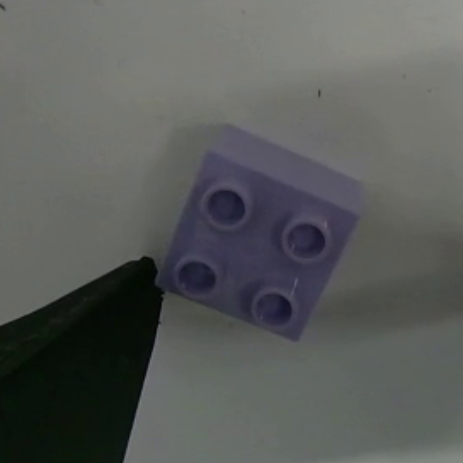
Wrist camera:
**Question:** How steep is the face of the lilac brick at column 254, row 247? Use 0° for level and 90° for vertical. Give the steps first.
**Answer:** Normal (right, down, forward): (-0.18, 0.34, -0.92)
Up: (-0.19, 0.39, -0.90)
Result: 3 degrees

